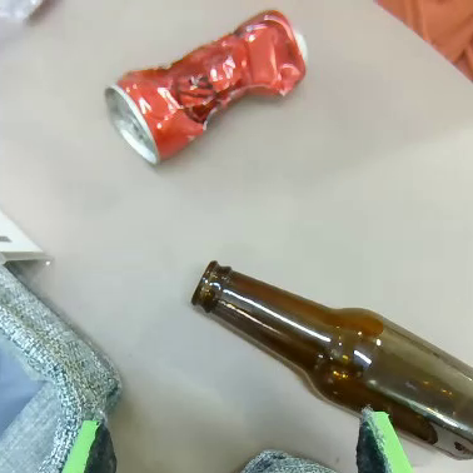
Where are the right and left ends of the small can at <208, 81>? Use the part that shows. <300, 34> and <120, 134>
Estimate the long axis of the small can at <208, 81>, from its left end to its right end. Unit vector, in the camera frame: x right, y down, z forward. (0.73, -0.58, 0.37)
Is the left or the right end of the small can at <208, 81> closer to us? the left end
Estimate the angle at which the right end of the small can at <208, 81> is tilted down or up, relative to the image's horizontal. 29 deg up
